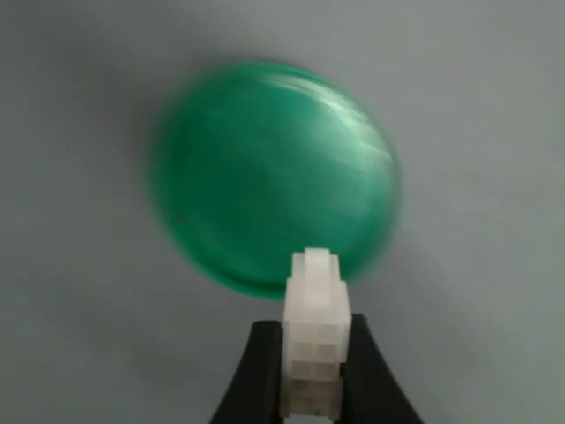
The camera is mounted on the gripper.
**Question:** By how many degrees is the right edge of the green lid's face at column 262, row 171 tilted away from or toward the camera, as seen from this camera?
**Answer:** 5 degrees toward.

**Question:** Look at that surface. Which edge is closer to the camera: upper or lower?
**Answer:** Upper.

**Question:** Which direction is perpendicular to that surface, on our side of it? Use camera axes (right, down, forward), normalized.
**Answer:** x=-0.05, y=0.35, z=-0.93

